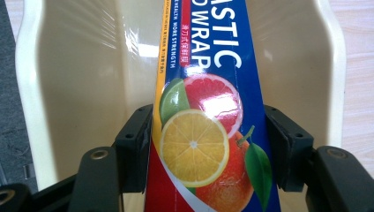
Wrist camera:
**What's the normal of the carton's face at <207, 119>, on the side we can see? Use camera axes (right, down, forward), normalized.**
(0.01, -0.33, -0.94)

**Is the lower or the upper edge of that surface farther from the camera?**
Upper

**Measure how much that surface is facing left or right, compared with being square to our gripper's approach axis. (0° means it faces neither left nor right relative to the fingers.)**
Right by 1°

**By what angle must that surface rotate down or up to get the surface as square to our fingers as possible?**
Turn it down by 37°

